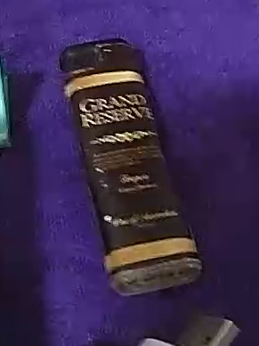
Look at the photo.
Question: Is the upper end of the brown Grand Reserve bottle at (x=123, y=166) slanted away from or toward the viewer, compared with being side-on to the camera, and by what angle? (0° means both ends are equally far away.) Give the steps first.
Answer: Ends: upper (x=91, y=40); lower (x=156, y=292)
Axis, lower to upper (right, down, forward): [-0.22, -0.84, 0.50]
Result: 33° away

